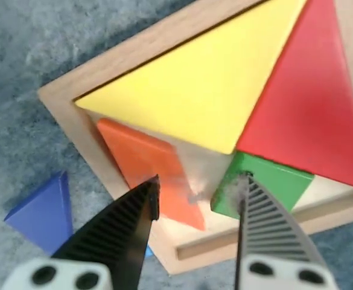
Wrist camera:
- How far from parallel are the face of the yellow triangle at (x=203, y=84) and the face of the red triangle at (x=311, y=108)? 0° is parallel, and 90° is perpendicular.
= 2°
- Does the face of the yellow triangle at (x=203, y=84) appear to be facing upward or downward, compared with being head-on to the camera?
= down
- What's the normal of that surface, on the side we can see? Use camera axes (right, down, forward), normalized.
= [-0.03, 0.45, -0.89]
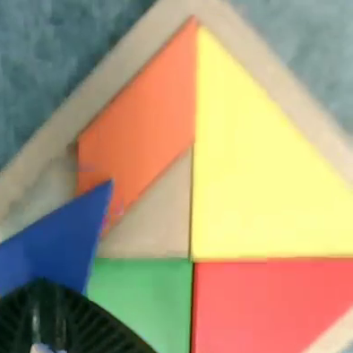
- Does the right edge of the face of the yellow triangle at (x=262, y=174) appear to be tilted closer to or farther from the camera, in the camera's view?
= farther
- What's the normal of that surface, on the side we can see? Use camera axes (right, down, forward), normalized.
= [0.26, 0.04, -0.96]
